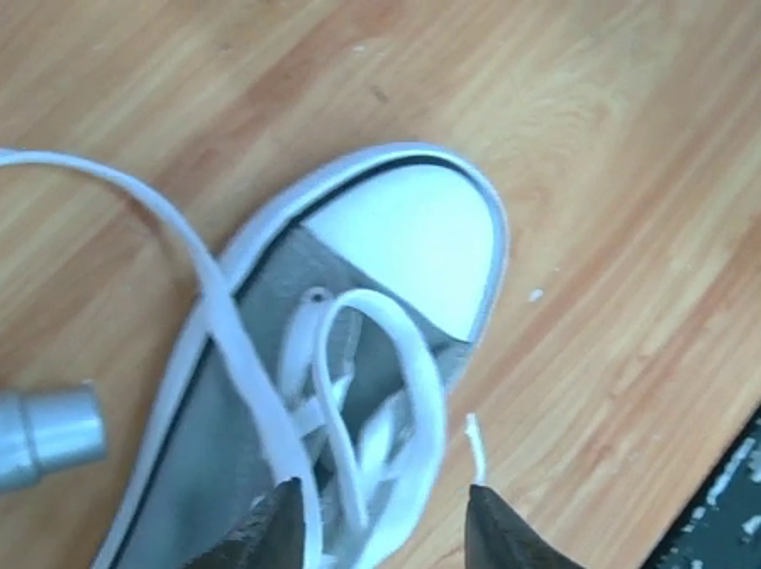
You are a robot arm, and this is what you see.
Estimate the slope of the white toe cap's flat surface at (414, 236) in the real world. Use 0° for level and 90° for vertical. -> 1 degree
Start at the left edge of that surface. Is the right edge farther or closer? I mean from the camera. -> farther
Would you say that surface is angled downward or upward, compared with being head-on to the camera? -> upward
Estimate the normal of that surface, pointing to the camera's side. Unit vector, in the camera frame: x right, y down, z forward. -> [0.41, -0.07, -0.91]
